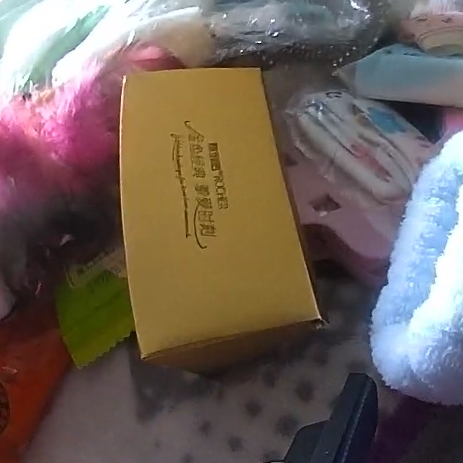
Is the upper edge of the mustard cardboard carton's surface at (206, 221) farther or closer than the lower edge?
farther
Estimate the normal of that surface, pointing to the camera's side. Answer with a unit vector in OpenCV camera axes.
[0.07, -0.44, -0.89]
